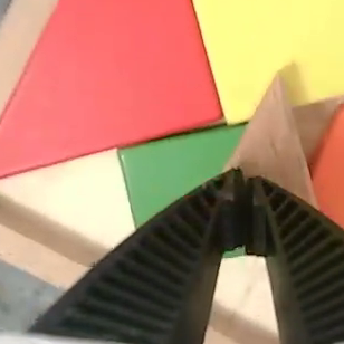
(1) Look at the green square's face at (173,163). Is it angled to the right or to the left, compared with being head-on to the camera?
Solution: to the left
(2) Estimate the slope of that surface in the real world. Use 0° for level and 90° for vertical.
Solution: 1 degree
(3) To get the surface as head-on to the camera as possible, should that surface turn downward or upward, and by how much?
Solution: turn it upward by 18 degrees
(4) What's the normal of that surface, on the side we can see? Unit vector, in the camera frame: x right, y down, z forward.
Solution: x=-0.18, y=0.31, z=-0.93
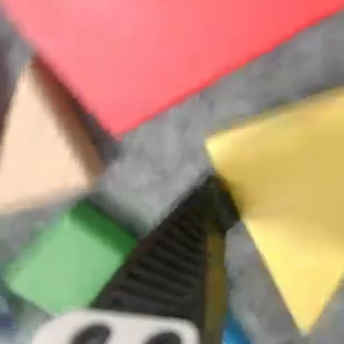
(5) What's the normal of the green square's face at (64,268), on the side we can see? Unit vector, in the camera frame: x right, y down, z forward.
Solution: x=-0.29, y=0.50, z=-0.81
